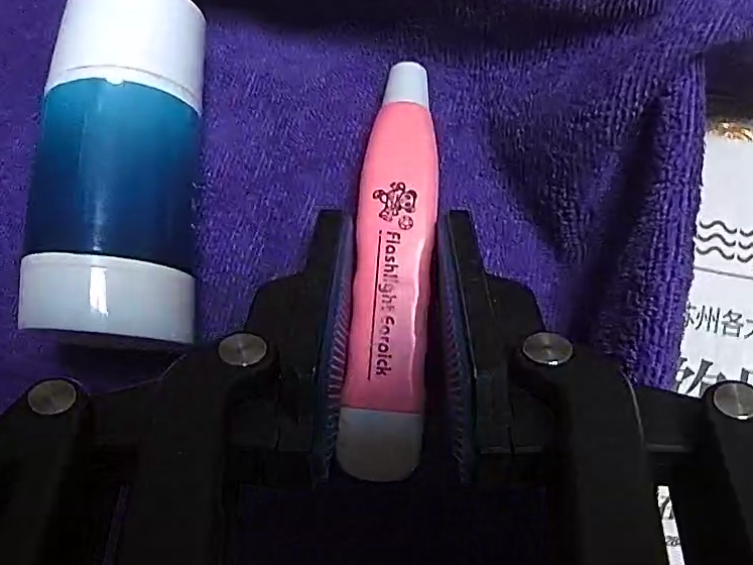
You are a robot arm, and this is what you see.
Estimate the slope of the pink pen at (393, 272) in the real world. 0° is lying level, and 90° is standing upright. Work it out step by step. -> Ends: lower (382, 481); upper (404, 61)
Axis, upper to lower (right, down, forward): x=-0.06, y=0.98, z=-0.20
Up: x=-0.07, y=-0.20, z=-0.98
Result: 0°.
